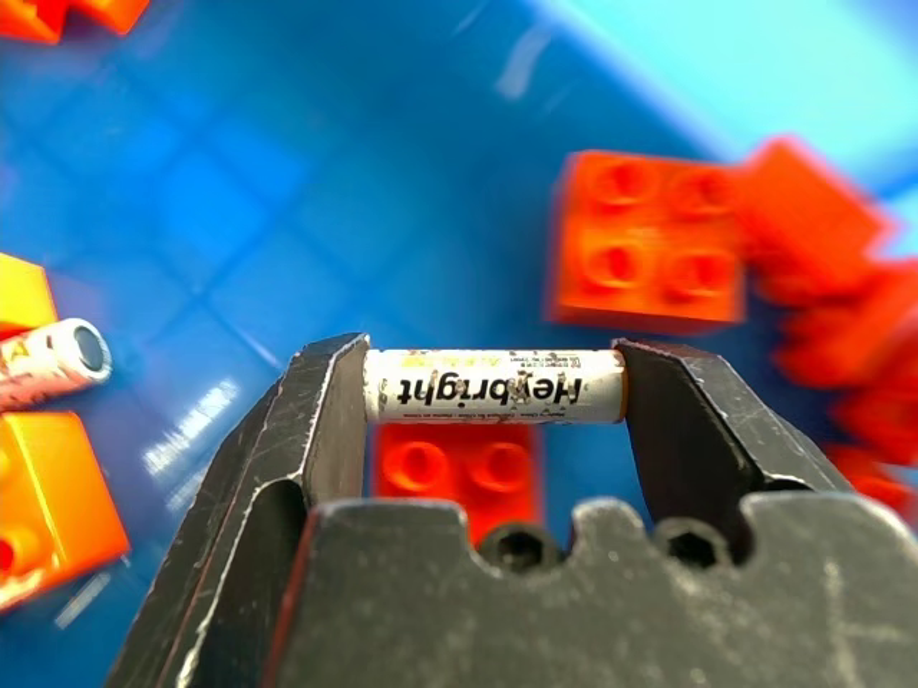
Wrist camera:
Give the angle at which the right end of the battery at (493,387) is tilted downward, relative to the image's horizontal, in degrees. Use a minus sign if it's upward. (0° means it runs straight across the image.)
1
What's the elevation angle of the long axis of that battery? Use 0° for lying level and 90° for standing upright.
1 deg
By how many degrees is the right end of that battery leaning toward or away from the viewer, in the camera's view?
6 deg away from the viewer
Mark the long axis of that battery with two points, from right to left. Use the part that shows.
(626,390) and (364,383)
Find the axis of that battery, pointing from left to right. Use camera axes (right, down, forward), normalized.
x=1.00, y=0.03, z=0.04
